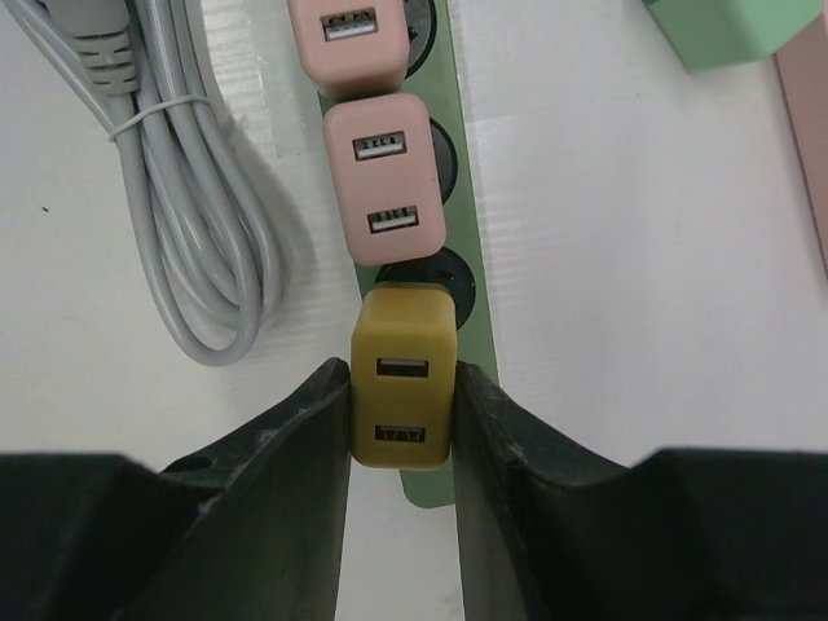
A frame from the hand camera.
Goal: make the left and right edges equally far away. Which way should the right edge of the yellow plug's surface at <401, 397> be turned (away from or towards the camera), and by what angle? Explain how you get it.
Normal (right, down, forward): (0.00, 0.24, -0.97)
Result: Turn it 1° away from the camera
